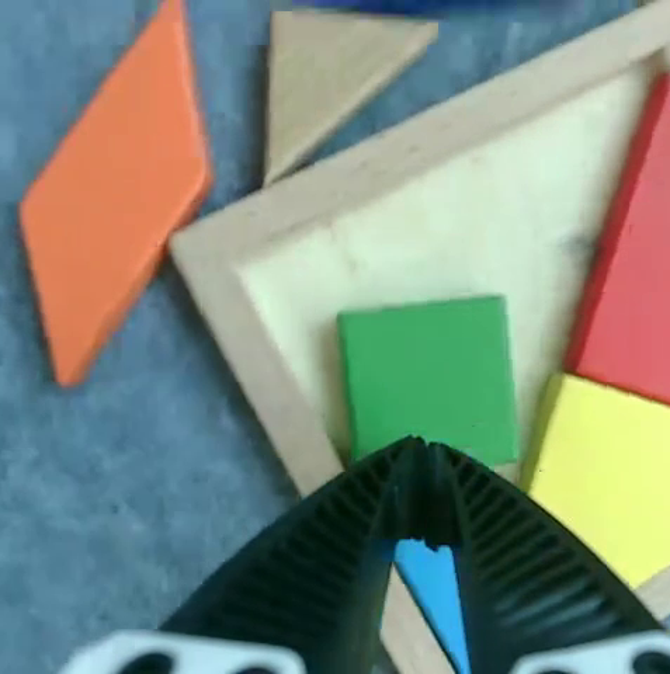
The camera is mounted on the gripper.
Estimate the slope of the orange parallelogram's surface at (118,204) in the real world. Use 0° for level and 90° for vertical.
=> 4°
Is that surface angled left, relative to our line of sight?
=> yes
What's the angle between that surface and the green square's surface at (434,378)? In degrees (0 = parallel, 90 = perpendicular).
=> 3°
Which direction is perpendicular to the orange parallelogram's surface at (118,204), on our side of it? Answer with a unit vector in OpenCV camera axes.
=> [-0.09, 0.03, -1.00]
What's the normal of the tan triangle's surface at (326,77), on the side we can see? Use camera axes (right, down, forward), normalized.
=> [-0.01, 0.01, -1.00]
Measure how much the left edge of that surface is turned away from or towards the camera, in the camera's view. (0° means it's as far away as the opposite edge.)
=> 0°
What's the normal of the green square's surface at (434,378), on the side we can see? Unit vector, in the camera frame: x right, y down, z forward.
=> [-0.05, 0.01, -1.00]
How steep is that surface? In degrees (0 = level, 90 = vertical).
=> 1°
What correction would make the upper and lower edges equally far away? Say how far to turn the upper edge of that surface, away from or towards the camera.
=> turn it away from the camera by 4°
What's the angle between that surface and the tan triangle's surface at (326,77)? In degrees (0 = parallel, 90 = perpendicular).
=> 2°
